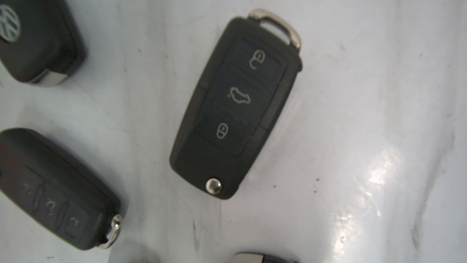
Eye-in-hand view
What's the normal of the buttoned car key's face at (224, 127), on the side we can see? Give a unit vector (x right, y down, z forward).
[-0.25, 0.05, -0.97]
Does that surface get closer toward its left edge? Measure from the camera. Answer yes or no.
No.
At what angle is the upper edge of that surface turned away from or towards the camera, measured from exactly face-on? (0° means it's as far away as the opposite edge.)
2° towards.
